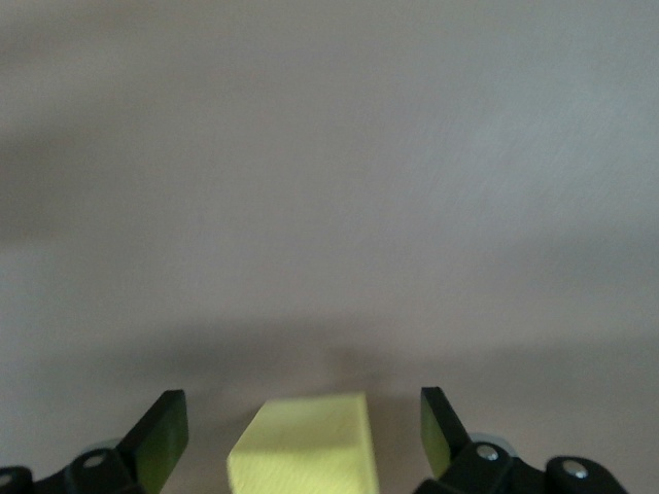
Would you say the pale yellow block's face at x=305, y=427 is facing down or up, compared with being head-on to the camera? up
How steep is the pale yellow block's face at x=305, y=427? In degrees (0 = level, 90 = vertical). 88°
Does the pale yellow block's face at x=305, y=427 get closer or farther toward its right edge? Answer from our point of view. closer
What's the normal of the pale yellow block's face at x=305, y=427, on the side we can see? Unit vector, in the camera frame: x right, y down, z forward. (-0.09, -0.99, 0.06)
